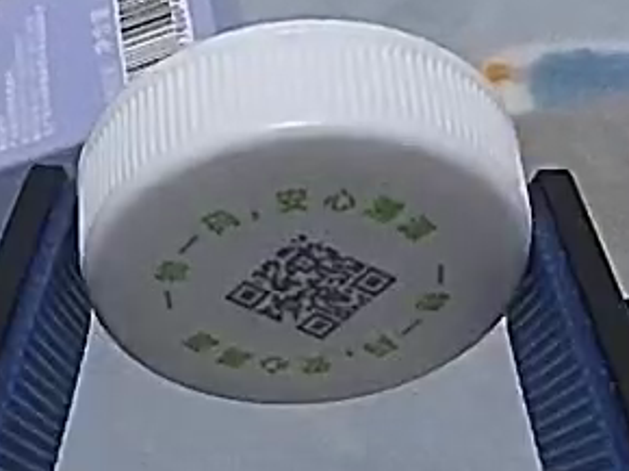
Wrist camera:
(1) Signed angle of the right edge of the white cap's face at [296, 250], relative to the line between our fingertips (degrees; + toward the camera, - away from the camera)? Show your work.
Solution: Normal (right, down, forward): [0.07, 0.70, -0.71]
Line between the fingertips: [1.00, 0.00, 0.01]
Result: -4
